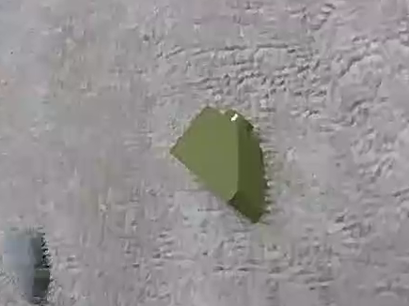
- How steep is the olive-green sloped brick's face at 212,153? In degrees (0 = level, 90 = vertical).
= 12 degrees
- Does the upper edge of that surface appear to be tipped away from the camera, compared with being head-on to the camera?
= yep
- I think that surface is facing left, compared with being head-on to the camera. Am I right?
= yep
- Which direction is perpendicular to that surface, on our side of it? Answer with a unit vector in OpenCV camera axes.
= (-0.56, -0.37, -0.74)
